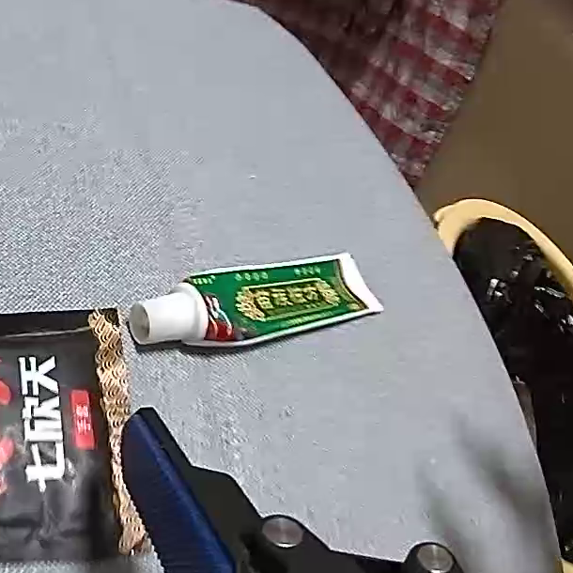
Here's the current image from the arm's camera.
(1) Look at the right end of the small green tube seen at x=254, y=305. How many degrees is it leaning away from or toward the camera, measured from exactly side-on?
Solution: 49 deg away
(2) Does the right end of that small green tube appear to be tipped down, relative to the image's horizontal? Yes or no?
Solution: no
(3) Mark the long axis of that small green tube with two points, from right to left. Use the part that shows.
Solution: x=378, y=281 and x=128, y=326
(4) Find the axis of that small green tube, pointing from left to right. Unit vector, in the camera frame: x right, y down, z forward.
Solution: [0.64, -0.10, 0.76]
